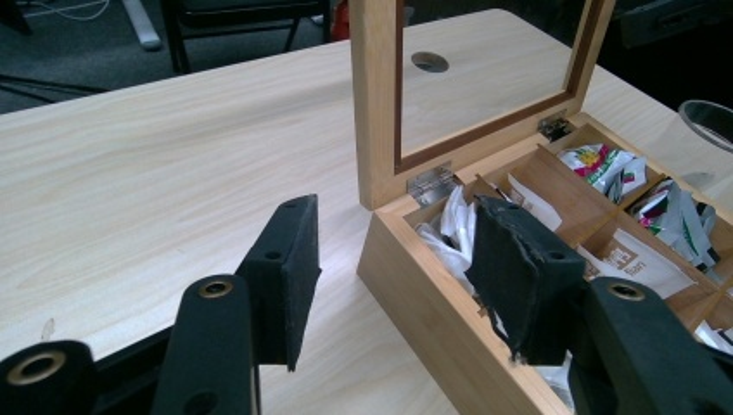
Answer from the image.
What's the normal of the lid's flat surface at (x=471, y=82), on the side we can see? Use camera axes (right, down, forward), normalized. [0.60, 0.44, -0.67]
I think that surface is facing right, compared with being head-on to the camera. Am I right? yep
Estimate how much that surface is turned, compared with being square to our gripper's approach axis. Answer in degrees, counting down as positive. 16
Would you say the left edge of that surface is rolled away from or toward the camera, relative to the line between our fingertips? toward
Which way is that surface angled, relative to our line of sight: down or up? down
